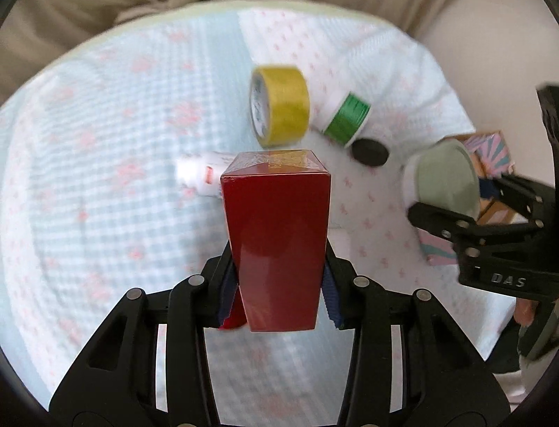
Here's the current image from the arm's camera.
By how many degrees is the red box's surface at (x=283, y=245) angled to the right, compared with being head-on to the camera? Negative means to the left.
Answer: 0
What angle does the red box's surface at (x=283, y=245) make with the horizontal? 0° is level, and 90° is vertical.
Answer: 37°
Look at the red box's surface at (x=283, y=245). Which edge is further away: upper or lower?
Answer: lower
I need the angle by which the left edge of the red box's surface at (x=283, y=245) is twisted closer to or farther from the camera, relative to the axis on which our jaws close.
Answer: 1° farther
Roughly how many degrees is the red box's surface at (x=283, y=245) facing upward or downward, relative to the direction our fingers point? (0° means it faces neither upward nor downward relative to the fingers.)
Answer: 3° down
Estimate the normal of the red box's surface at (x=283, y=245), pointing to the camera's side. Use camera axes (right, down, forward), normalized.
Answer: [-0.02, 0.42, -0.91]
